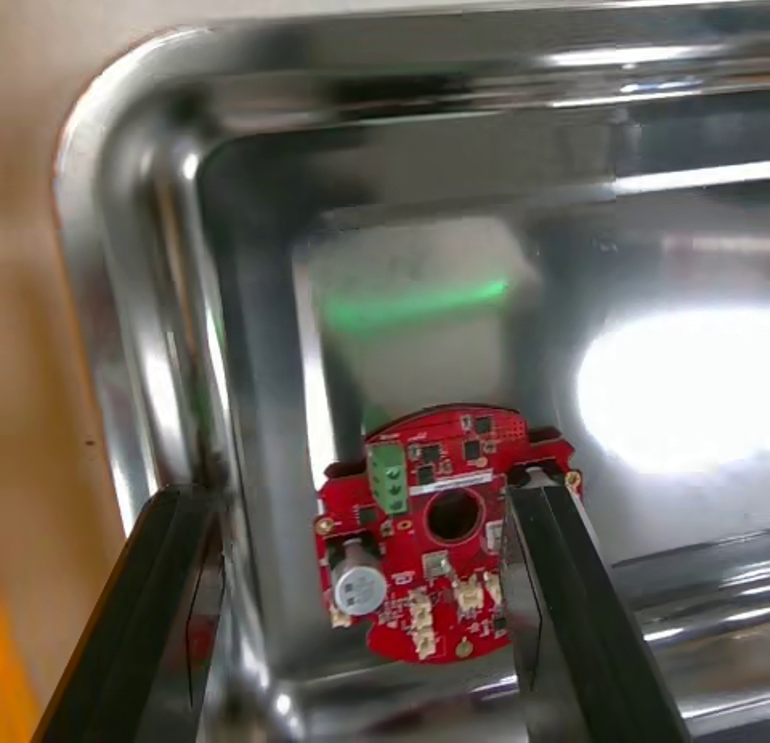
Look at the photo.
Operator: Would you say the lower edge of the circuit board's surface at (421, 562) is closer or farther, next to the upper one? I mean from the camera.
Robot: farther
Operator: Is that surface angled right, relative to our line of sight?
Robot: yes
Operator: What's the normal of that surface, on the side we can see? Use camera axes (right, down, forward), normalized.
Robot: [0.18, 0.33, -0.93]
